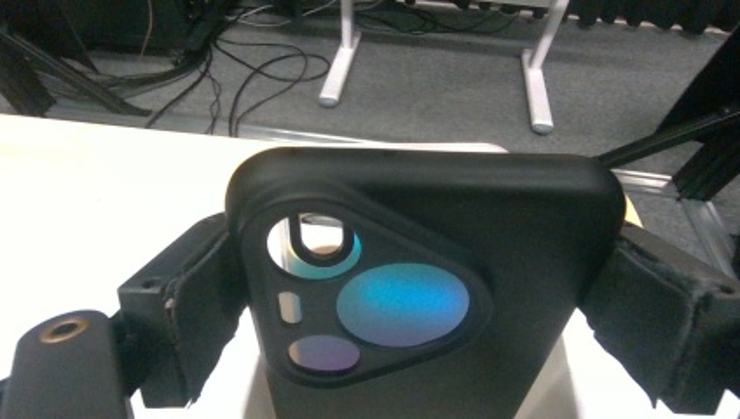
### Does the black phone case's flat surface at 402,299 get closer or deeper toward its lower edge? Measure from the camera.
deeper

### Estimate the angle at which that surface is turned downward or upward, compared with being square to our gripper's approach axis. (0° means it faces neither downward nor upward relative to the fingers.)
down by 10 deg

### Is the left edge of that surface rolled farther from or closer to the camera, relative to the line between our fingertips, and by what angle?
0 deg

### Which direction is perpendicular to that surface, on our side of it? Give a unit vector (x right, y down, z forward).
x=0.01, y=0.47, z=-0.88

